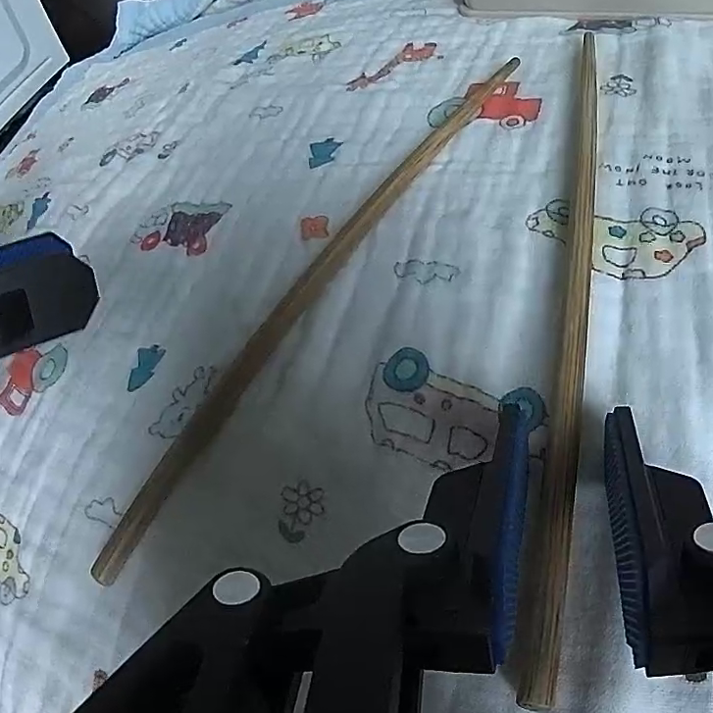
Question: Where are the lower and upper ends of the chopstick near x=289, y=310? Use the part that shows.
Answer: x=98, y=582 and x=517, y=58

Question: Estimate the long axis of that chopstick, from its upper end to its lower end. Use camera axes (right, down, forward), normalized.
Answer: [-0.58, 0.77, -0.25]

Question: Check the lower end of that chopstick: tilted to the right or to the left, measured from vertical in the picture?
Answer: left

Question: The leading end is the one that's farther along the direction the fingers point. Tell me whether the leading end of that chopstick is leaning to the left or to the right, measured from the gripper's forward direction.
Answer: right

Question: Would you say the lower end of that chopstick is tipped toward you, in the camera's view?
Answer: yes

